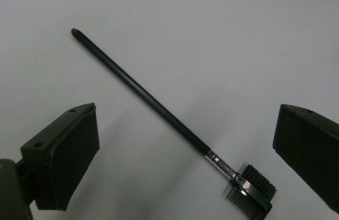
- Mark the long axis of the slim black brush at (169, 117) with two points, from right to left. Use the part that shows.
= (271, 210) and (72, 29)
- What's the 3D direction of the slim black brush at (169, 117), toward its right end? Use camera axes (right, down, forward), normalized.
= (0.74, 0.67, -0.04)
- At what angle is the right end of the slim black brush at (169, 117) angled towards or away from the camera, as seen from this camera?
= 1° towards
